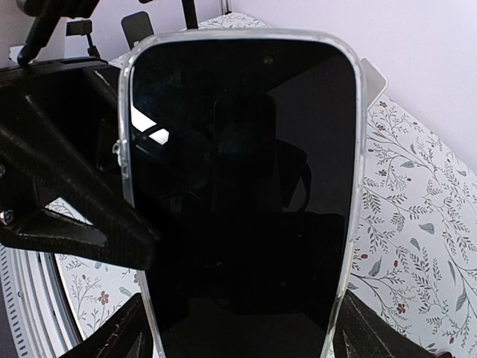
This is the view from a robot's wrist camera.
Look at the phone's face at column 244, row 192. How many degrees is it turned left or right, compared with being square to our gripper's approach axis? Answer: 0°
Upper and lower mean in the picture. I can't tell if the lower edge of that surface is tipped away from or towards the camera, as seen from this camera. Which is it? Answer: away
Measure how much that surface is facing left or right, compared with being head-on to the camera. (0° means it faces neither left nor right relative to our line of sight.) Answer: right by 1°
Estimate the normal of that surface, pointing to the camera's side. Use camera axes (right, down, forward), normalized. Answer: (0.00, 0.19, -0.98)
